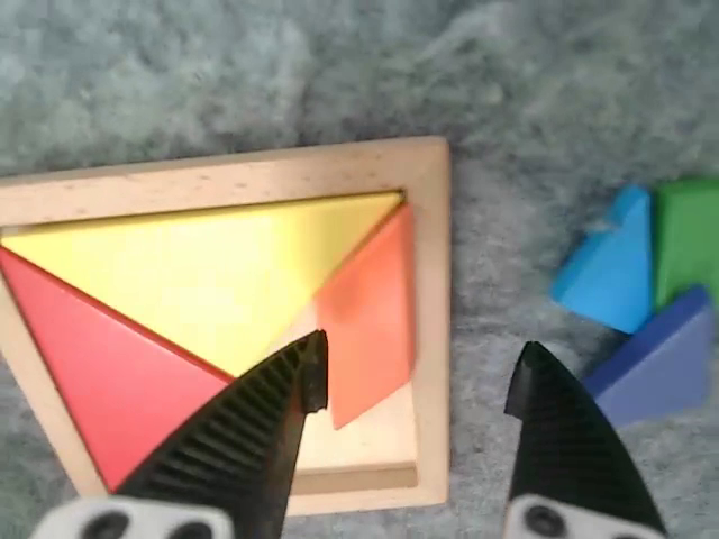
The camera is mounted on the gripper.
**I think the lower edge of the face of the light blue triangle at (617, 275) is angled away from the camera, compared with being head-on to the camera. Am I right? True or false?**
True

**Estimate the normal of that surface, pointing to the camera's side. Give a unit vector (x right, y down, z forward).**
x=0.07, y=0.45, z=-0.89

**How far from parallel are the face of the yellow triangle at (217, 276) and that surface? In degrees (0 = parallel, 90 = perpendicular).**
5°

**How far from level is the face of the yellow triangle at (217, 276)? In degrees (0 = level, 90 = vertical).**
1°

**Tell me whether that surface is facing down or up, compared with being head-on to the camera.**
Down

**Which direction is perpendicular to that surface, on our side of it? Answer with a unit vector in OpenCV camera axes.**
x=-0.01, y=0.47, z=-0.88

